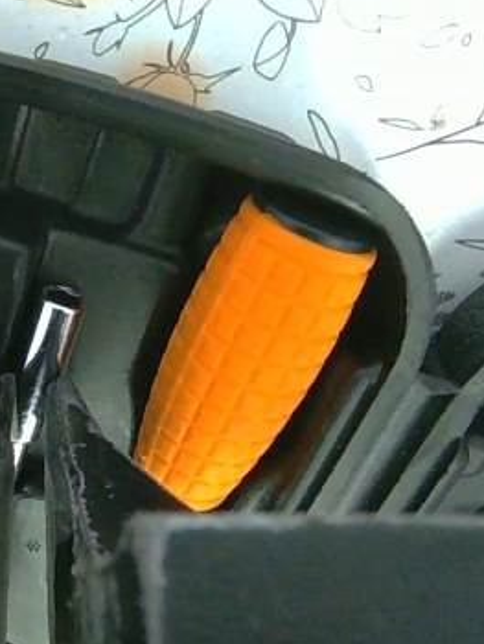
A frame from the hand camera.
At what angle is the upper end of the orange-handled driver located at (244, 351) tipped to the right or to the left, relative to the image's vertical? To the right by 26 degrees
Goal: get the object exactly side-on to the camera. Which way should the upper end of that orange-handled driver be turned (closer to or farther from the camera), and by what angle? Turn it farther from the camera by 26 degrees
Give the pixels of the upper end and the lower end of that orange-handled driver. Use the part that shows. (316, 201) and (173, 497)
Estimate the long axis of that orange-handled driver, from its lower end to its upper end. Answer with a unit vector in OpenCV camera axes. (0.38, -0.84, -0.39)
